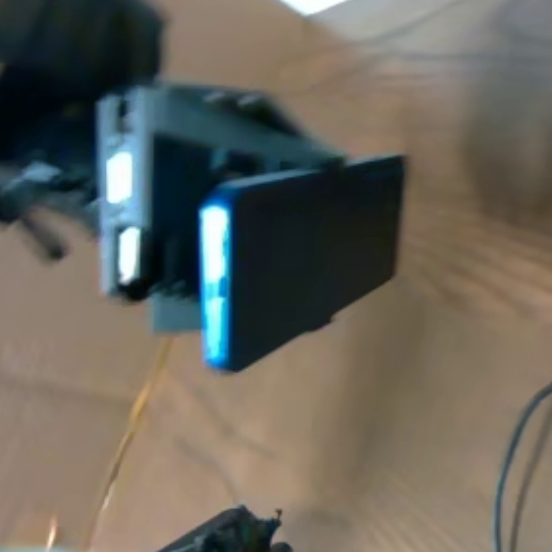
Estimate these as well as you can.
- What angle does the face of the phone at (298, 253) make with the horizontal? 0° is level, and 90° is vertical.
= 54°
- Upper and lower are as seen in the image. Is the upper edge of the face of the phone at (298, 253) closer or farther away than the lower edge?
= Closer
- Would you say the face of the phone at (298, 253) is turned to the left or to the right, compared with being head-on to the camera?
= Right
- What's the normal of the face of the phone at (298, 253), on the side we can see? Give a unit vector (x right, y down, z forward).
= (0.82, 0.20, -0.54)
